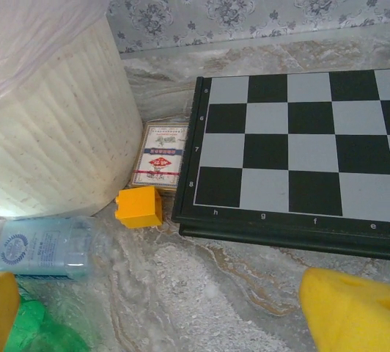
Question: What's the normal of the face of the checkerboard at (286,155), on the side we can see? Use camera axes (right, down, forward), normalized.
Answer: [-0.14, -0.48, -0.87]

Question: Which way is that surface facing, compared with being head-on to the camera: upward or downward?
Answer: Up.

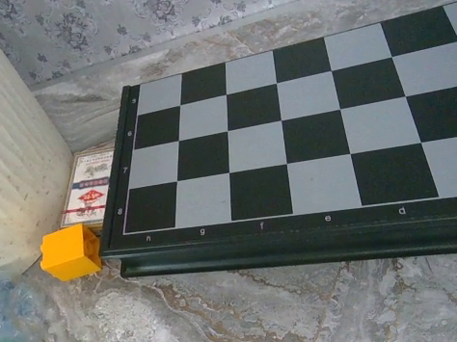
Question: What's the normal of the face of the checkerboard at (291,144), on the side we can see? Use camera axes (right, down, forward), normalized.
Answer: [-0.19, -0.58, -0.79]

